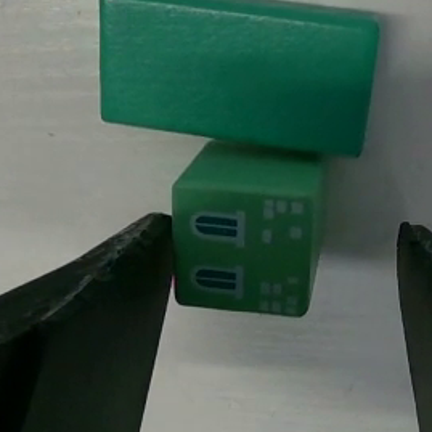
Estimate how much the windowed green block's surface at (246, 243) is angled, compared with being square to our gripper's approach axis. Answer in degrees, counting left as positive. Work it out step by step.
Normal (right, down, forward): x=-0.22, y=0.38, z=-0.90
Fingers: x=0.09, y=-0.82, z=0.56
Result: 5
